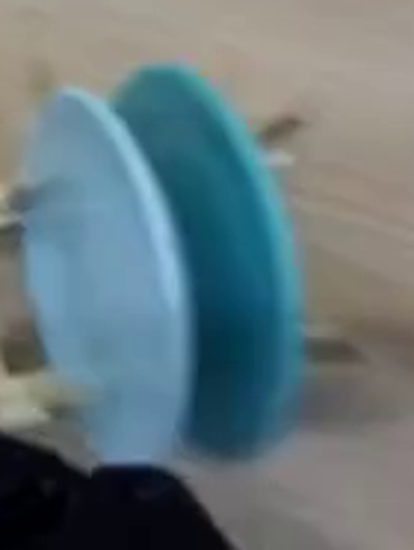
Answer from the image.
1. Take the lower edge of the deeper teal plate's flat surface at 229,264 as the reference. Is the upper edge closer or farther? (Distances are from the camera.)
closer
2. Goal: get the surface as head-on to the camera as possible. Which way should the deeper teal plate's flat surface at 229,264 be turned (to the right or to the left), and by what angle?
turn it to the right by 62 deg
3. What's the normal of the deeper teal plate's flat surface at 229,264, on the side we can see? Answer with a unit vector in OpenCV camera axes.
[-0.88, 0.14, -0.45]
